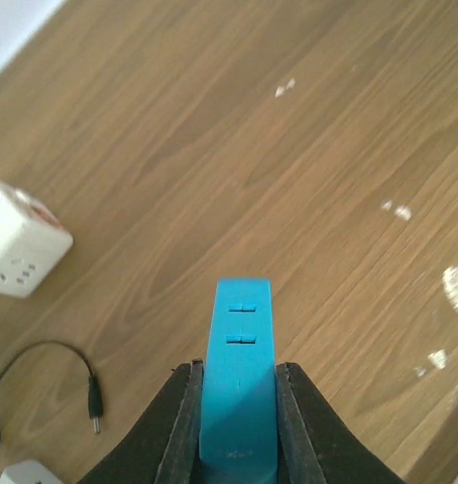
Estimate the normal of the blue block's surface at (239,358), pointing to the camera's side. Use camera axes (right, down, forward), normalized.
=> x=-0.04, y=-0.86, z=-0.50
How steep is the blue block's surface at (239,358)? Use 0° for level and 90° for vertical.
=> 44°.
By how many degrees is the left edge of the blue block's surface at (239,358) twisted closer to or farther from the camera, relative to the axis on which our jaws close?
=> Farther by 1°.
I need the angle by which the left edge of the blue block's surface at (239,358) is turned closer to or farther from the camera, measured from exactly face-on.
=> Farther by 2°.
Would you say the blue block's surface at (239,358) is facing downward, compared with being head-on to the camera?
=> No.
